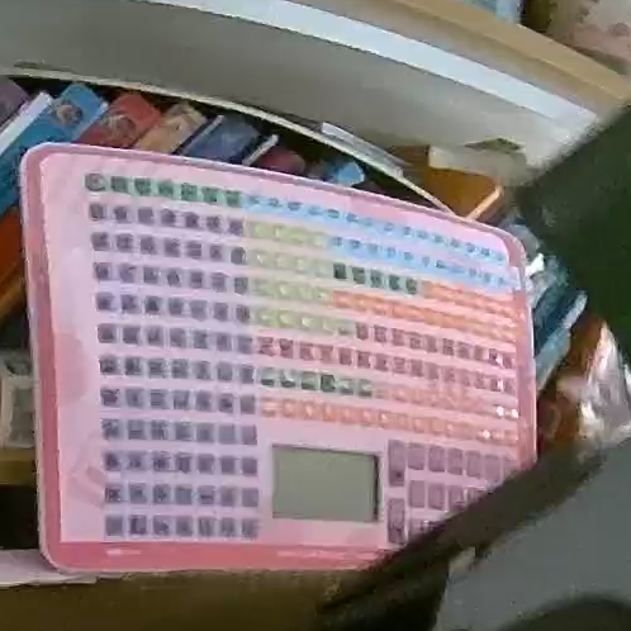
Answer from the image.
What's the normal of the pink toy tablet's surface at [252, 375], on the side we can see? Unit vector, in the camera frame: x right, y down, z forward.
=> [0.52, -0.15, -0.84]
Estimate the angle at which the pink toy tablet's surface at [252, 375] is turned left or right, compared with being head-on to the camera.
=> right by 28°
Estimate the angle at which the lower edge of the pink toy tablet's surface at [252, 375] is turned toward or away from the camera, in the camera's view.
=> toward by 6°
